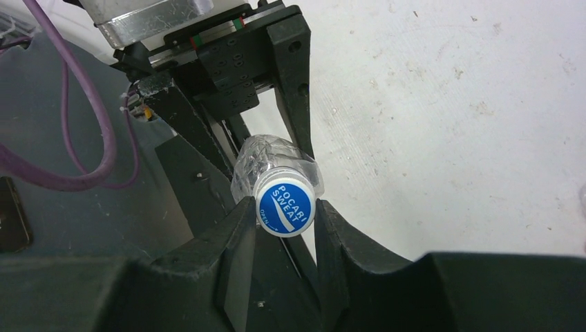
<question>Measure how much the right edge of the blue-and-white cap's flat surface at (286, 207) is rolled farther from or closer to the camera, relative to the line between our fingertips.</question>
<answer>4° farther</answer>
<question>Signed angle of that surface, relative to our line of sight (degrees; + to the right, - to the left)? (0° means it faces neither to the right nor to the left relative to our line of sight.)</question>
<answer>3</answer>
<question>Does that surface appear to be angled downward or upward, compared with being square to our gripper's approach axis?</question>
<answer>Up</answer>
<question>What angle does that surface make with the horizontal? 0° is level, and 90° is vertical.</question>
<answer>19°</answer>
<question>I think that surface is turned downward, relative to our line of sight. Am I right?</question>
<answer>Yes</answer>
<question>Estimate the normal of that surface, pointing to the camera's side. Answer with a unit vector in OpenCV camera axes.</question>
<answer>x=0.08, y=0.14, z=-0.99</answer>
